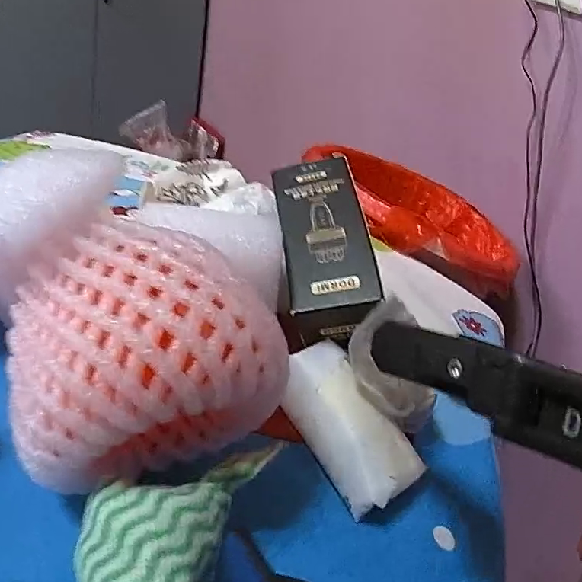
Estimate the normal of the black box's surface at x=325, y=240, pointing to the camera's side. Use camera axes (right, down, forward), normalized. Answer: [-0.22, -0.51, -0.83]
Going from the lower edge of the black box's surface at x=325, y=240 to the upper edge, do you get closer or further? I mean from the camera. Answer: Further.
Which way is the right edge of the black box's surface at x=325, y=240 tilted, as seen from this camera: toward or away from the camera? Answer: Toward.
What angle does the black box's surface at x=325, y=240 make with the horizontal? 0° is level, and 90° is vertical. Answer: 41°.
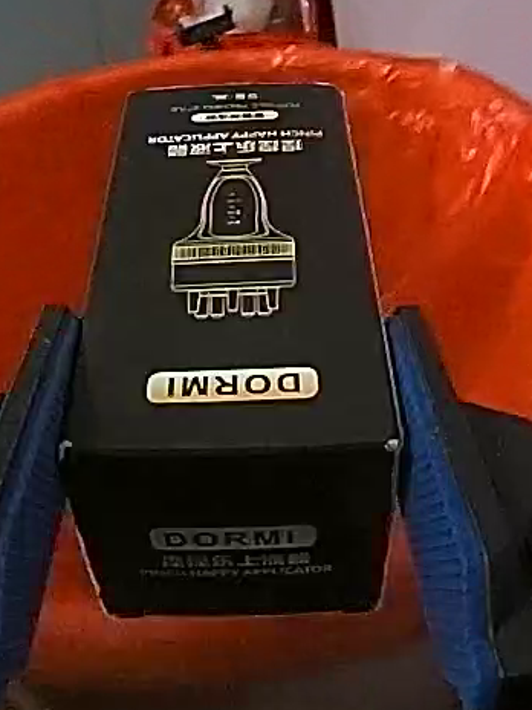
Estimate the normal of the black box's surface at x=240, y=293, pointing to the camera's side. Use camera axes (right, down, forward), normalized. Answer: [-0.03, -0.70, -0.71]
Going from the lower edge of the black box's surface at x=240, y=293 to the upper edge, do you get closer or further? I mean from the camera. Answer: Further.
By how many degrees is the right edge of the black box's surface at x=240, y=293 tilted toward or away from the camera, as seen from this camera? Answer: 4° toward.
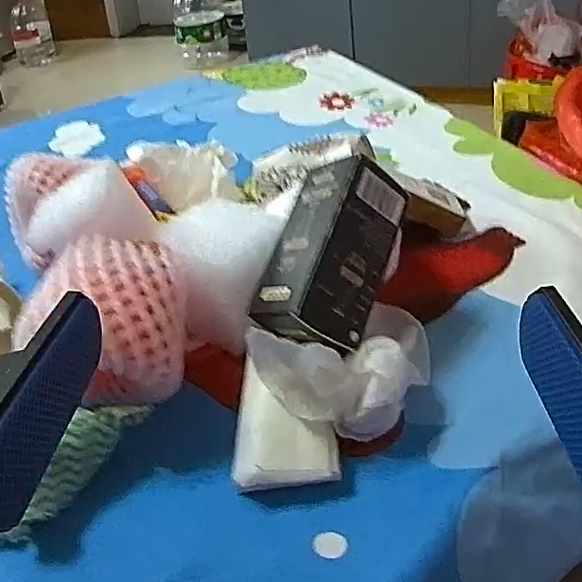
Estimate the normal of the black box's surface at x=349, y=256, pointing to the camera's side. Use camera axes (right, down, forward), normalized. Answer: [0.56, -0.04, -0.83]
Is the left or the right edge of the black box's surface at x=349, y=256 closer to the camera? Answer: Left.
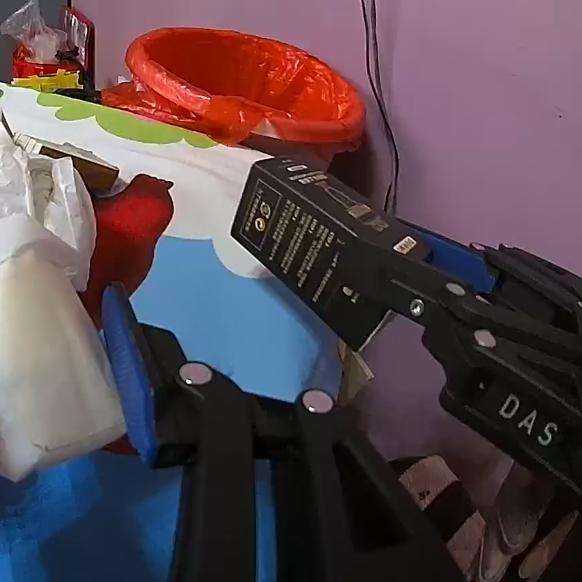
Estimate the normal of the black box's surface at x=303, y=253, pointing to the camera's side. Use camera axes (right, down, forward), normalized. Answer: [-0.59, 0.27, -0.76]
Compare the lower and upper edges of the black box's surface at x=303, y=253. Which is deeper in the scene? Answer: Lower.
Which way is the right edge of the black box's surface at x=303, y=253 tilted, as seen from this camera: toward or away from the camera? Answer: Toward.
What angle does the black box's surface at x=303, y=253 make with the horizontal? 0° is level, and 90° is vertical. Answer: 82°.
